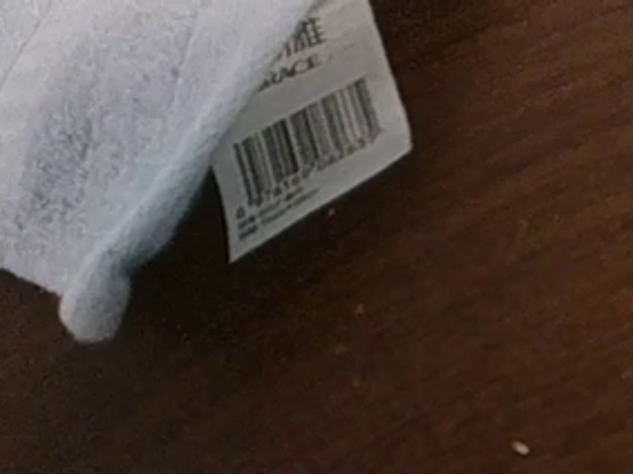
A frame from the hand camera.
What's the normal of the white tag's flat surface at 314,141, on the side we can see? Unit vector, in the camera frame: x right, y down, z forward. x=-0.41, y=-0.30, z=-0.86
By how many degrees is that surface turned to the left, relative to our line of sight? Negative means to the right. 27
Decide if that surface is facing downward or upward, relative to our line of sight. Up
